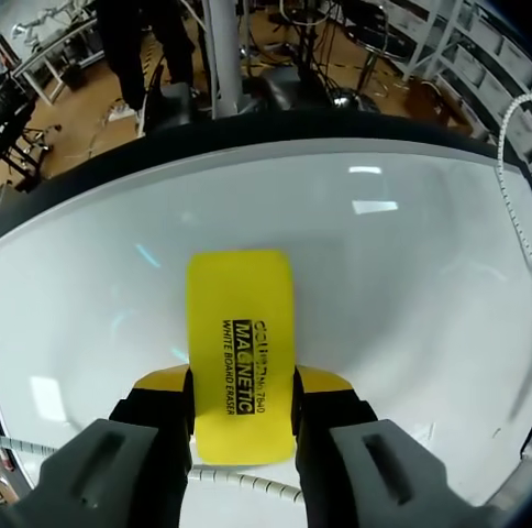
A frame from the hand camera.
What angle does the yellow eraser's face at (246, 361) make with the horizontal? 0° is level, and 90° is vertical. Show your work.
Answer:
Normal (right, down, forward): x=0.09, y=-0.20, z=-0.98
Up: x=0.03, y=-0.23, z=-0.97
Result: 4°
